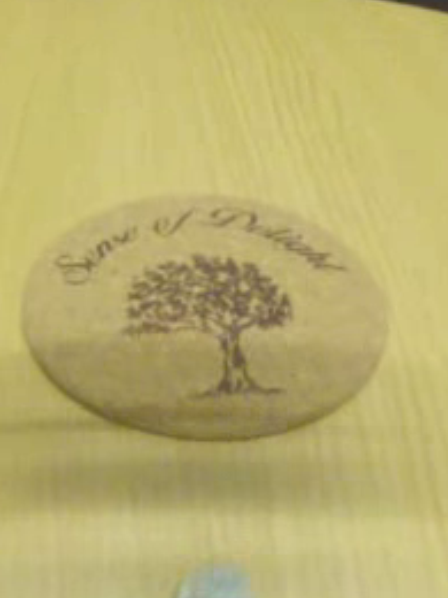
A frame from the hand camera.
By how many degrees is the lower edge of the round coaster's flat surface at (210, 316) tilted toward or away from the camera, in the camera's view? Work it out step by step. Normal (right, down, forward): x=0.11, y=-0.65, z=-0.75
Result: toward by 39°
